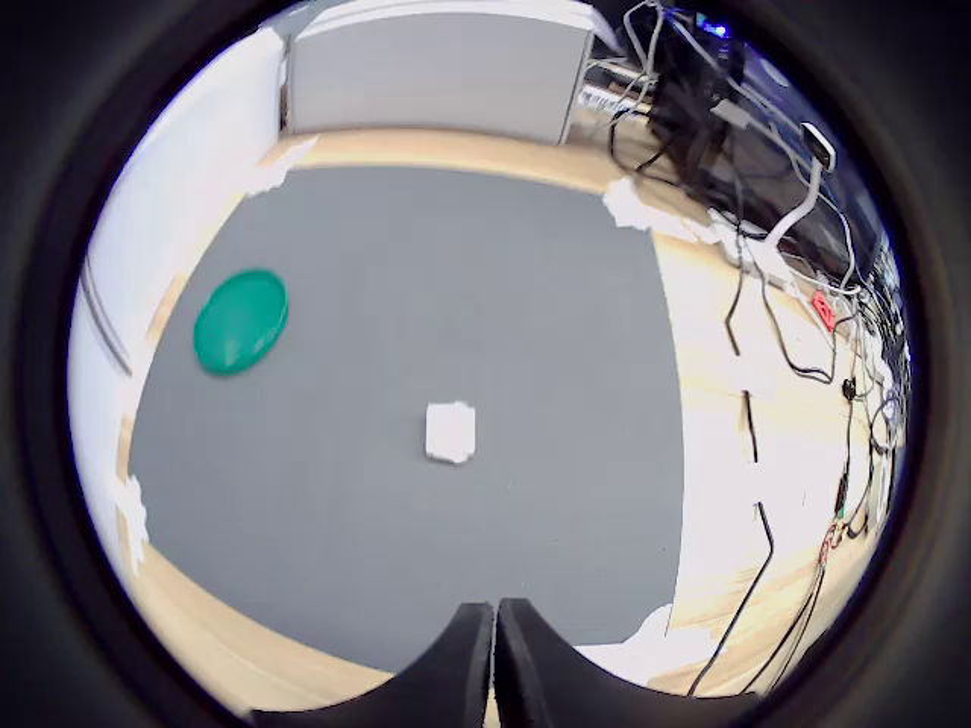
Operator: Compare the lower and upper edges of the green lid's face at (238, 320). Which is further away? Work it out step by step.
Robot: Normal (right, down, forward): x=0.09, y=-0.50, z=-0.86
Result: upper
